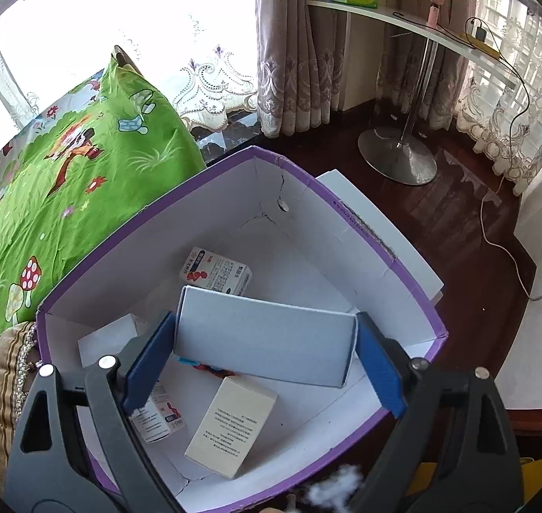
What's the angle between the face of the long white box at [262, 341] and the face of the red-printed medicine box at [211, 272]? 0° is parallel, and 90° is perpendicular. 13 degrees
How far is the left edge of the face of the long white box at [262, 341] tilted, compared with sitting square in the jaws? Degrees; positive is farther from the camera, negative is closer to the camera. 3
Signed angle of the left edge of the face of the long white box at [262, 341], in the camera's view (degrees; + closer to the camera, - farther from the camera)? -4
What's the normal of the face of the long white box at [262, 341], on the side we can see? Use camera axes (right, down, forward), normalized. x=-0.03, y=-0.20, z=-0.98
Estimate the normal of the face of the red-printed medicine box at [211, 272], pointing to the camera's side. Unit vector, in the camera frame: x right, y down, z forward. x=-0.06, y=-0.41, z=-0.91
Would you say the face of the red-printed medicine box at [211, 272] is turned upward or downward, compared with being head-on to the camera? up
